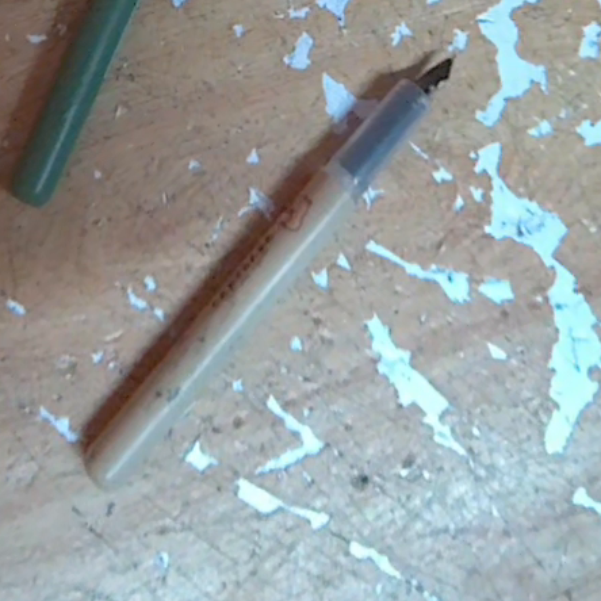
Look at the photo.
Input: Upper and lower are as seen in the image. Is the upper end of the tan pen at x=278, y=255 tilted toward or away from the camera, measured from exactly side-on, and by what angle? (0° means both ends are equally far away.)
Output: away by 7°
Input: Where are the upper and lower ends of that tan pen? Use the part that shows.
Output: x=447, y=56 and x=92, y=476
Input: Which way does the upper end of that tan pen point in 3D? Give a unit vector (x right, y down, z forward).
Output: (0.68, -0.73, 0.10)
